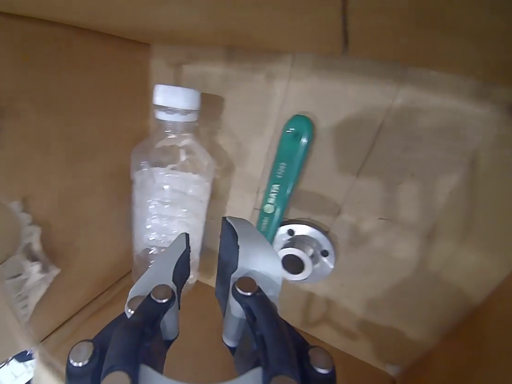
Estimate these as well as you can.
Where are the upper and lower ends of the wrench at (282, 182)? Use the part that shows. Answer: (304, 115) and (263, 240)
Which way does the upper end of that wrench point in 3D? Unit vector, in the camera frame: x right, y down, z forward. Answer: x=0.25, y=-0.93, z=-0.28
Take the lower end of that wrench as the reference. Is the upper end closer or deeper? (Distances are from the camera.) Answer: Closer
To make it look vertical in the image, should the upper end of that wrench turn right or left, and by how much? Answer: Turn it left by 18 deg
